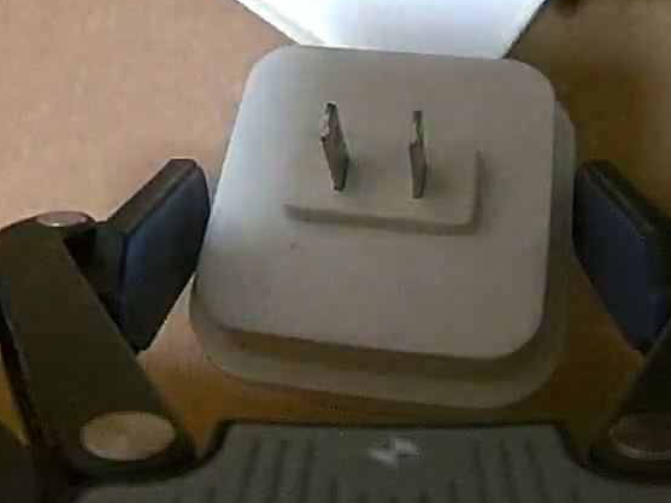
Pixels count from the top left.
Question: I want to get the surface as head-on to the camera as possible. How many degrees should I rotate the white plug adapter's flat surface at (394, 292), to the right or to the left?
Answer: Turn it 4° to the right

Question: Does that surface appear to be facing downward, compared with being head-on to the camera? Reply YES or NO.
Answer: NO

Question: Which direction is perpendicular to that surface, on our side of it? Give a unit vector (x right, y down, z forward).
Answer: [-0.11, -0.39, -0.91]

